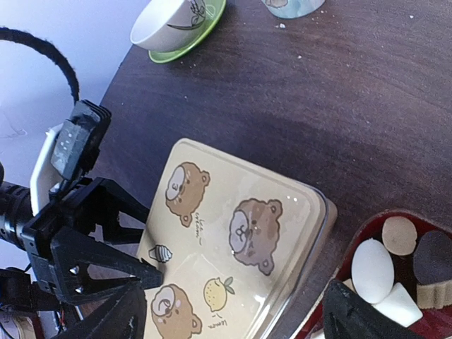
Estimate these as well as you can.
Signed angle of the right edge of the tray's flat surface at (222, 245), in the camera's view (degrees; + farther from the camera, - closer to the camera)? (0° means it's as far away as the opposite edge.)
-38
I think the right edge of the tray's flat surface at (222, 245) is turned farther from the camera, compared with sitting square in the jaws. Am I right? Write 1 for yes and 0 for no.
0
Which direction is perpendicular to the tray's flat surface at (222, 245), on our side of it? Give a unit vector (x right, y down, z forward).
x=-0.60, y=-0.18, z=-0.78
